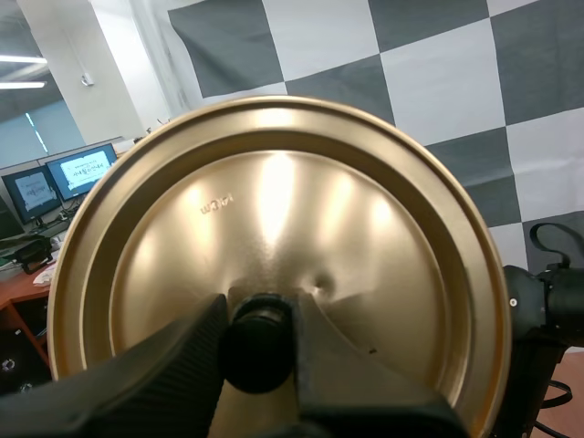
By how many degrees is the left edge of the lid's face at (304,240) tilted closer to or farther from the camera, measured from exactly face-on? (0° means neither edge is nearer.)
1° farther from the camera
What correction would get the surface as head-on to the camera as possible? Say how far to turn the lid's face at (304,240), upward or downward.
0°
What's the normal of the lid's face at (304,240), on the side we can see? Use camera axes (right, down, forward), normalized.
x=-0.05, y=-0.05, z=-1.00
